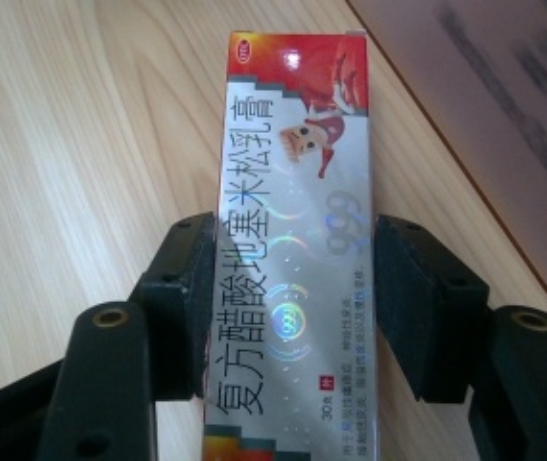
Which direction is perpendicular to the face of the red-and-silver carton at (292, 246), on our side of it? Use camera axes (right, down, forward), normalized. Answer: [0.04, -0.24, -0.97]
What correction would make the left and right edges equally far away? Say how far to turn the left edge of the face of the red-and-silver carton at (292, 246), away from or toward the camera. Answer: turn it away from the camera by 5°
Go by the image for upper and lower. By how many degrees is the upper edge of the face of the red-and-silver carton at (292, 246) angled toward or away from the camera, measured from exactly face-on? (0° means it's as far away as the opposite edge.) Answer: away by 11°
